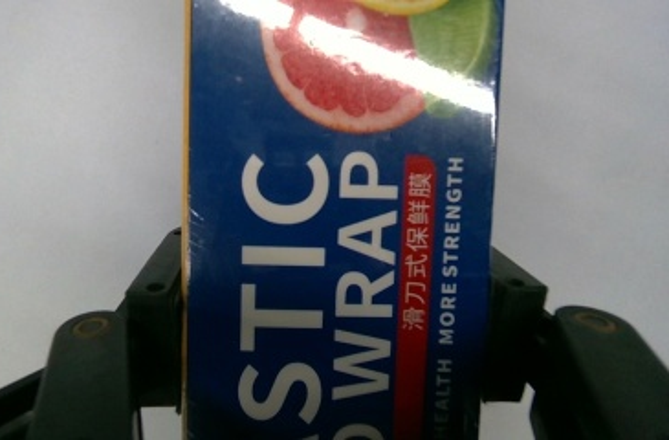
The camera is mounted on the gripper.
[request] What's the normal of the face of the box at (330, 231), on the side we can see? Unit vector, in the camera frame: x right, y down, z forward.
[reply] (0.14, 0.05, -0.99)
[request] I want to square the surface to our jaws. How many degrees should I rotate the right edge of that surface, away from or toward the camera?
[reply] 0 degrees.
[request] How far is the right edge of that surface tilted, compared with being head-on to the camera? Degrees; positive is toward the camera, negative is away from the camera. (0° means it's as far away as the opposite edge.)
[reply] -7
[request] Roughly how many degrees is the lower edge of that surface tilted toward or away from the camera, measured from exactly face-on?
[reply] 5 degrees away.
